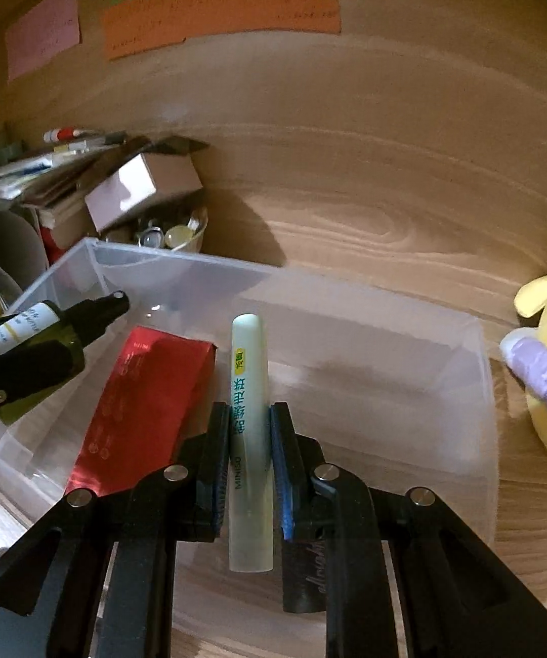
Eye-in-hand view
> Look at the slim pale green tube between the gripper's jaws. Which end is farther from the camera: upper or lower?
The upper end
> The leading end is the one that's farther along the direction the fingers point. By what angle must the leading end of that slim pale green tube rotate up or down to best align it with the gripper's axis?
Turn it 45° down
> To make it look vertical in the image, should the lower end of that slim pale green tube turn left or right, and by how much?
Turn it 1° left
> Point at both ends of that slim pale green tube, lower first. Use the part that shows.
252,573 and 247,313
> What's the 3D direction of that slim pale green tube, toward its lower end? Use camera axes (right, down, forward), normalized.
x=0.06, y=0.85, z=-0.52
